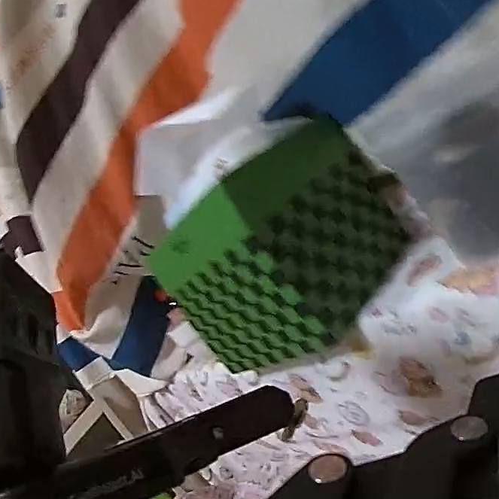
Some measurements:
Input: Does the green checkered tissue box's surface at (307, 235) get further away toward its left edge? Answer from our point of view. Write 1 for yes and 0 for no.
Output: 0
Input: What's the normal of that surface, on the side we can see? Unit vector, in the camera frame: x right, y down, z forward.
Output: (0.48, -0.30, -0.82)
